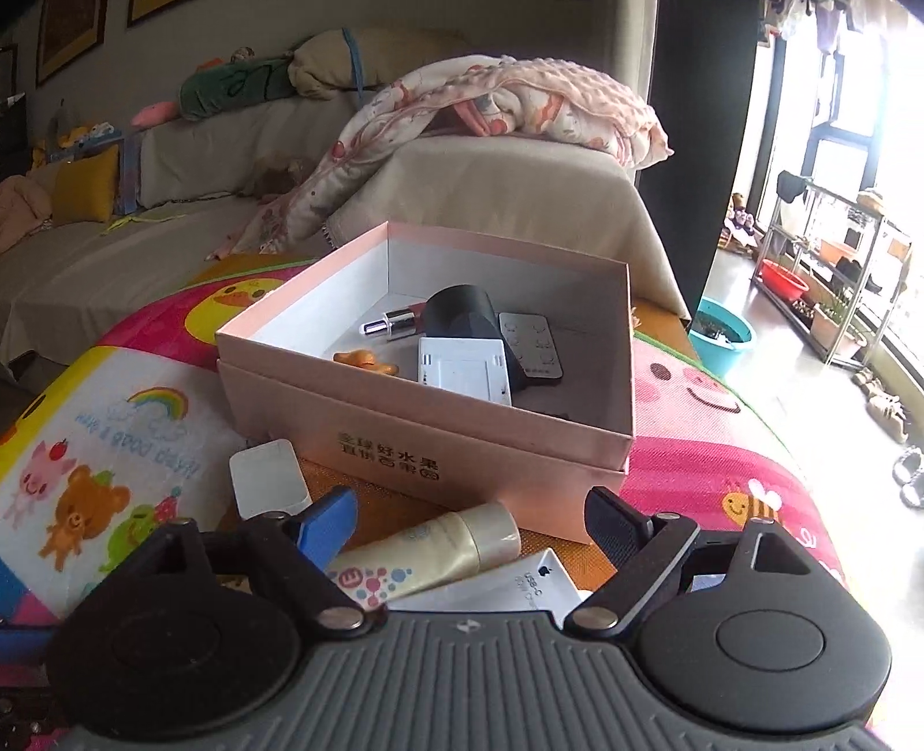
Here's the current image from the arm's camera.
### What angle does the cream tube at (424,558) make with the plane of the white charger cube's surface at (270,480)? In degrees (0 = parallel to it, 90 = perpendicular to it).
1°

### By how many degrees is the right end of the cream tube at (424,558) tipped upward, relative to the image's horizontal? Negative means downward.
19

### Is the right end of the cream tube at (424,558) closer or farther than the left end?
farther

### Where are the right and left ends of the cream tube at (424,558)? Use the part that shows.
(515,523) and (332,588)

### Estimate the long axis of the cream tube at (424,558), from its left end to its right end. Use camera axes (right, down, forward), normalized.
[0.90, -0.21, 0.39]

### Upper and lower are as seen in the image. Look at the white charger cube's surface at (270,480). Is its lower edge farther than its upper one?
no

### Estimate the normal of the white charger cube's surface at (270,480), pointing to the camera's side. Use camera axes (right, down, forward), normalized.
[0.05, -0.80, -0.60]

